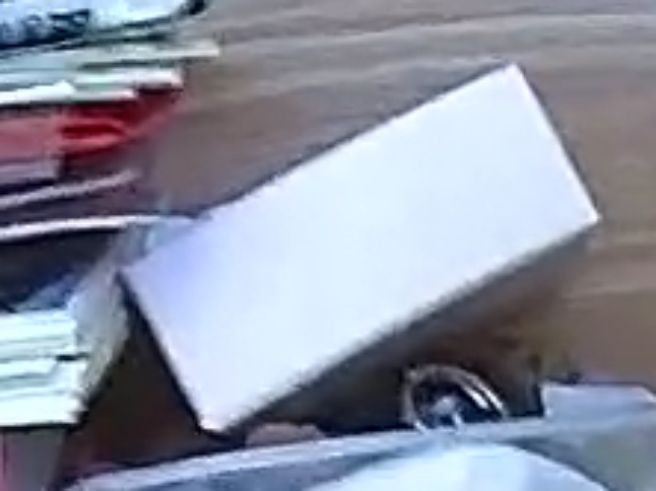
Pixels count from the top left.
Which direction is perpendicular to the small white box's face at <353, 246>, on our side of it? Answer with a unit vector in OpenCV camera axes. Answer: (-0.04, -0.12, -0.99)
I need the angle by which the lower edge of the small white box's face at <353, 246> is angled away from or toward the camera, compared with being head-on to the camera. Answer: 7 deg toward.
